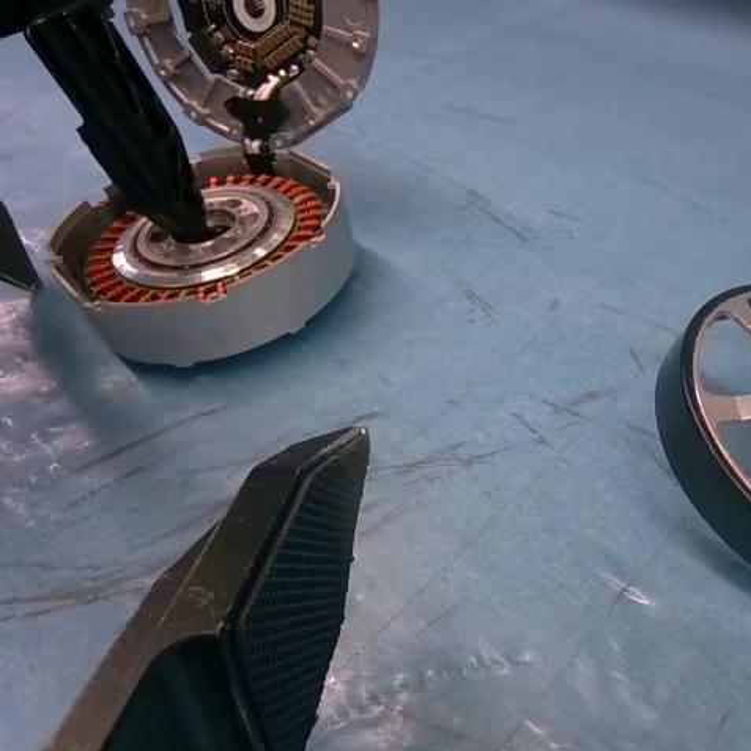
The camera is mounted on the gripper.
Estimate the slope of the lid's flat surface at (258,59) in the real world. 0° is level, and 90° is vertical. 74 degrees
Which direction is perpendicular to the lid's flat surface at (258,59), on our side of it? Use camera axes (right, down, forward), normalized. (-0.05, 0.52, -0.85)
